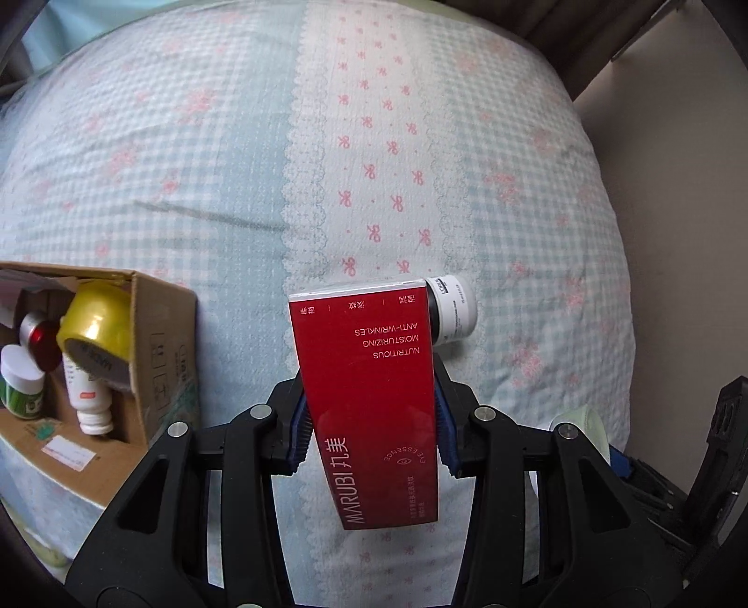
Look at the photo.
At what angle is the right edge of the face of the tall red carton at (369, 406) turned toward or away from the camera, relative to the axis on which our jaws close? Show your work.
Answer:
Normal (right, down, forward): x=0.02, y=0.12, z=-0.99
Line between the fingertips: x=1.00, y=0.01, z=0.01
Result: 0 degrees
